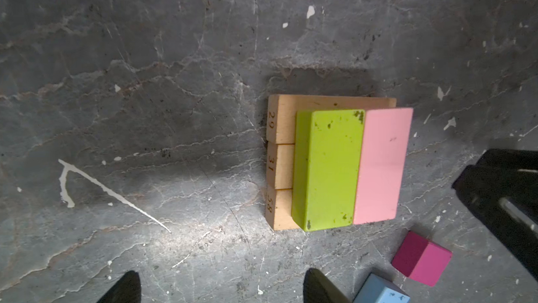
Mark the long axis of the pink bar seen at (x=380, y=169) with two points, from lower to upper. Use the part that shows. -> (x=369, y=228) and (x=391, y=107)
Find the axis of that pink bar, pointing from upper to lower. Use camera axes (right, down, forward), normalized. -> (-0.06, 0.98, 0.21)
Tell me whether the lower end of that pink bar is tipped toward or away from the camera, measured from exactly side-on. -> Away
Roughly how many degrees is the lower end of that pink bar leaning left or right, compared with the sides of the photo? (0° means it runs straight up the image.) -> 10° left
